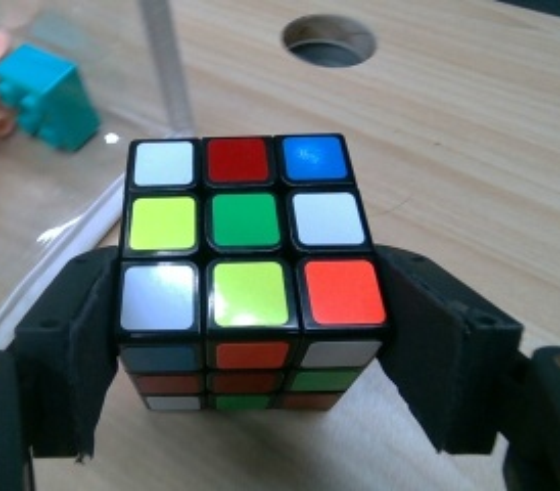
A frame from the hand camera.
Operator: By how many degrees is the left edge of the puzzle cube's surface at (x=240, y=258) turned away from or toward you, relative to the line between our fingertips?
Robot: 1 degree away
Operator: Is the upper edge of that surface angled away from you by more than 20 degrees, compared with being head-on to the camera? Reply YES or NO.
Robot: YES
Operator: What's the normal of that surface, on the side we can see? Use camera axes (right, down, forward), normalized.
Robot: x=0.12, y=-0.53, z=-0.84
